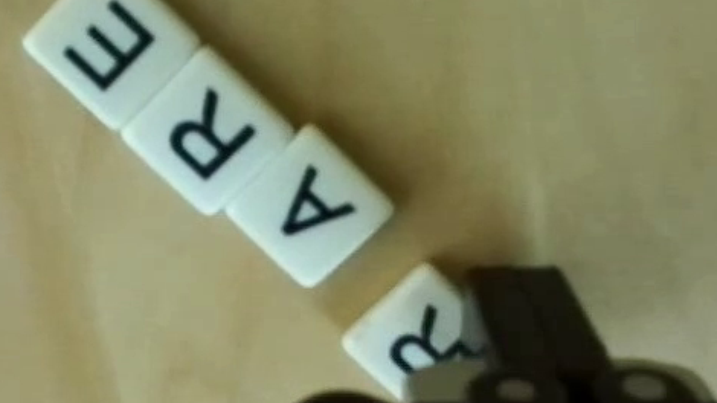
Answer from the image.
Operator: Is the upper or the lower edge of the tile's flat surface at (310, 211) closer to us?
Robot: Upper.
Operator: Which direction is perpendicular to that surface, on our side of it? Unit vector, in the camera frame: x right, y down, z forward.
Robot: (0.03, 0.31, -0.95)
